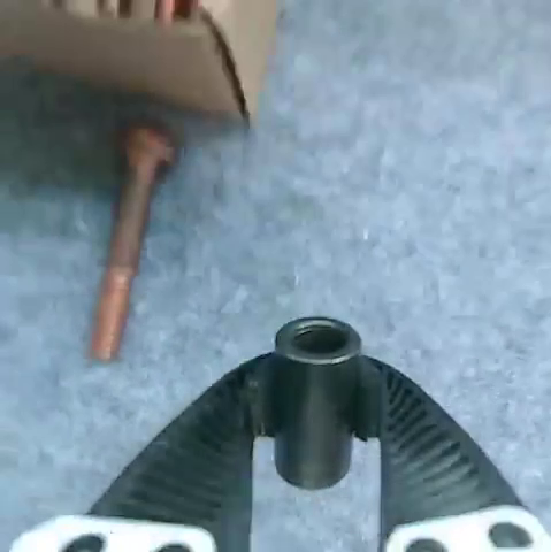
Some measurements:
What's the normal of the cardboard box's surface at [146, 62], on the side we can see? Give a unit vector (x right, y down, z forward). x=-0.25, y=0.97, z=-0.06
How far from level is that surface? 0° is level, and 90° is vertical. 81 degrees
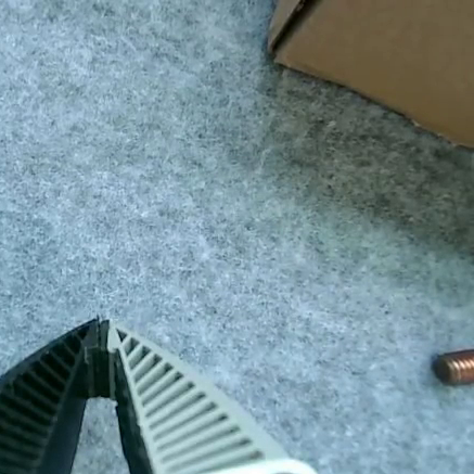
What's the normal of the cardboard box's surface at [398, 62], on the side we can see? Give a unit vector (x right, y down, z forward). x=-0.31, y=0.93, z=-0.22
